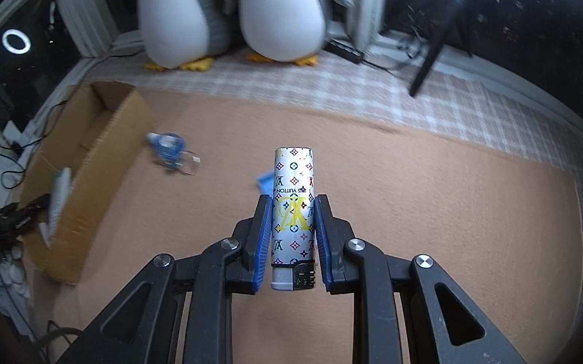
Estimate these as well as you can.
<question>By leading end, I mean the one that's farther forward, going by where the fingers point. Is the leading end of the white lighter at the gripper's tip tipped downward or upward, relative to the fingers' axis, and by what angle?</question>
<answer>up by 41°</answer>
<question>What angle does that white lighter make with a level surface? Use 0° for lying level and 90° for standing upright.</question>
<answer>1°</answer>
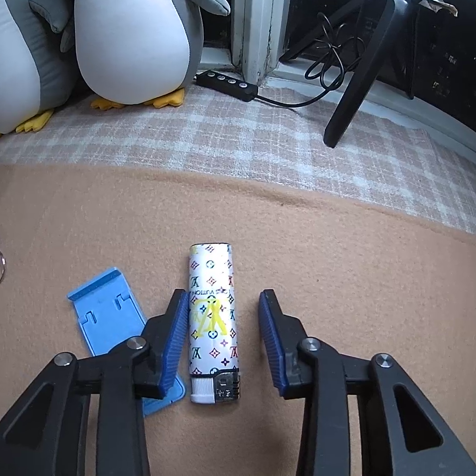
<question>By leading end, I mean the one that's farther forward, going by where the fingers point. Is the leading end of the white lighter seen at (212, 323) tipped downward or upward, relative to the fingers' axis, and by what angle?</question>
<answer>up by 49°</answer>
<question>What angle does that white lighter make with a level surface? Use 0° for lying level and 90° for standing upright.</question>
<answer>3°</answer>
